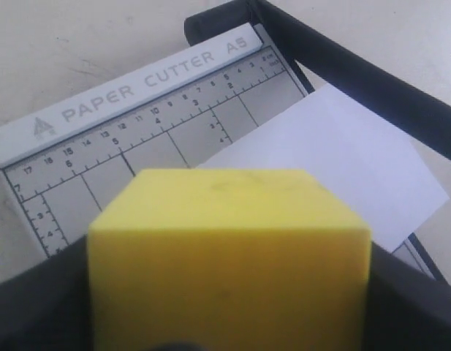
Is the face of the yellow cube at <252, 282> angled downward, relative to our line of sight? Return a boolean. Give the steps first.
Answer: Normal (right, down, forward): [0.04, 0.16, -0.99]
Result: True
